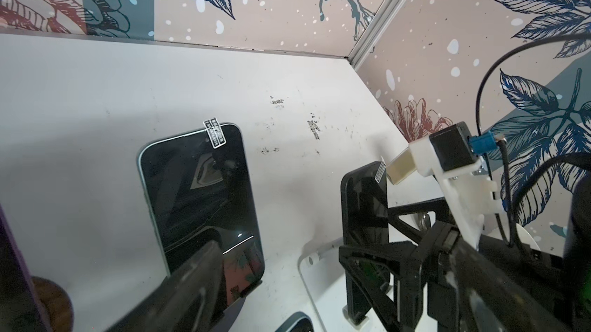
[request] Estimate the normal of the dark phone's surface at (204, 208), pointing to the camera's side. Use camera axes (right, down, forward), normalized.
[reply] (0.65, 0.20, -0.74)
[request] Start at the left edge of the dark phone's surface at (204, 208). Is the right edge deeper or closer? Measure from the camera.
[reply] Deeper.
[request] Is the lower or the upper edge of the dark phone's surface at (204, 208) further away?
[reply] The lower edge.
